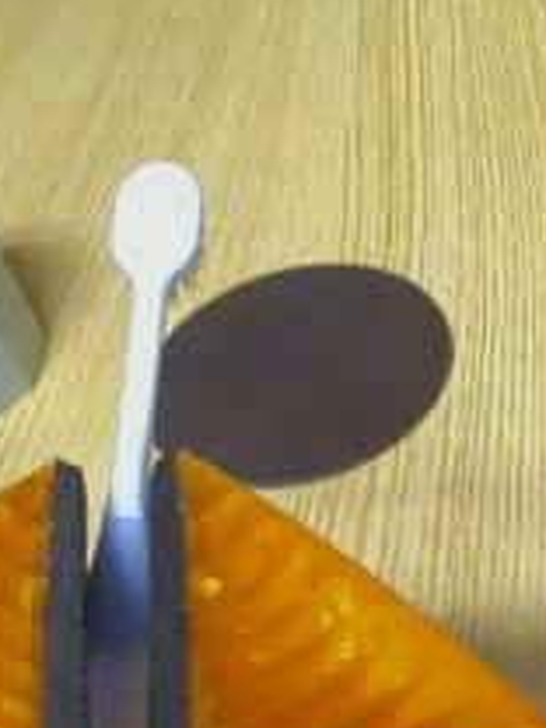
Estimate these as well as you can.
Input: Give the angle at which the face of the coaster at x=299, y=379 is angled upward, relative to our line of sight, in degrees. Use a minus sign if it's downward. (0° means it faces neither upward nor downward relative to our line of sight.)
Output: 40
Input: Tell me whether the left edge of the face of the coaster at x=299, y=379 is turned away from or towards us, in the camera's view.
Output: away
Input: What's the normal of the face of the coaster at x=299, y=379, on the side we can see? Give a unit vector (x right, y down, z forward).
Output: x=-0.26, y=-0.64, z=-0.72
